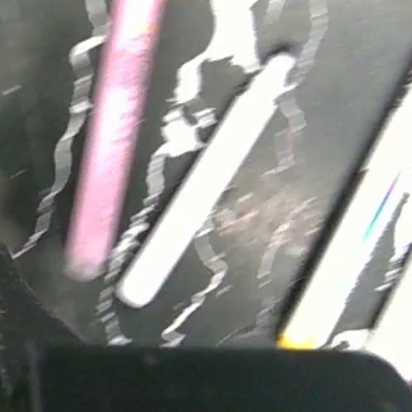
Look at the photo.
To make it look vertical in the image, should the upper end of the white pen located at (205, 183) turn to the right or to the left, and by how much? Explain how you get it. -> Ends: upper (289, 54); lower (126, 304)
Result: Turn it 33 degrees left
